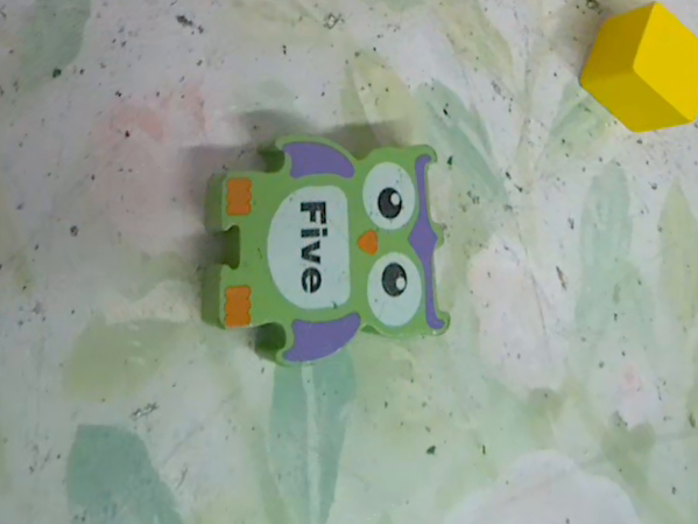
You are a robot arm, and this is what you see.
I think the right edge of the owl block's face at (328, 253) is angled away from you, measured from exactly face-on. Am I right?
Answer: Yes.
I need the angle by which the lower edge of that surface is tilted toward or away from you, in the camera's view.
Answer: Away by 1 degree.
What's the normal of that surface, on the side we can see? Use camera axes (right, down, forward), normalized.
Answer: [0.39, 0.01, -0.92]
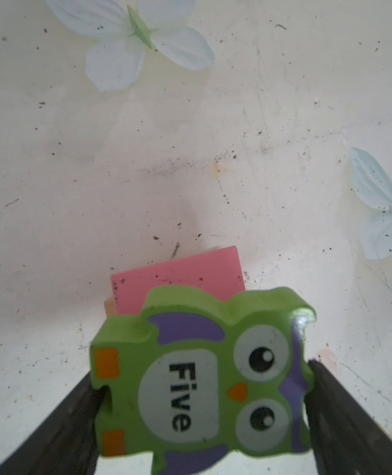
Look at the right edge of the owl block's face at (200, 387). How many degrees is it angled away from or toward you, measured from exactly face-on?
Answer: Away by 4 degrees.
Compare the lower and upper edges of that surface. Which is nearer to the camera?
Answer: Upper.
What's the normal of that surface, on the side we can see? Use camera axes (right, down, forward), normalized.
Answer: [0.03, 0.15, -0.99]
